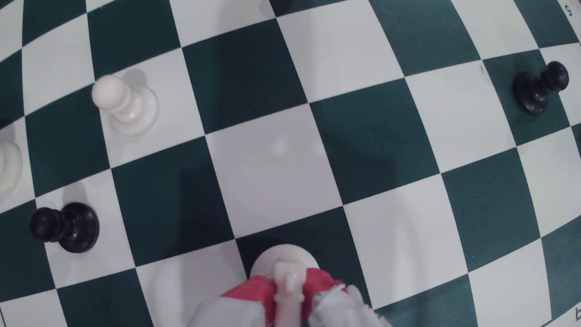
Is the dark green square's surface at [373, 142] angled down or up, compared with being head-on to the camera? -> Up.
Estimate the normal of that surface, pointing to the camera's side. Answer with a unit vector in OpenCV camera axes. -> [-0.01, -0.17, -0.99]
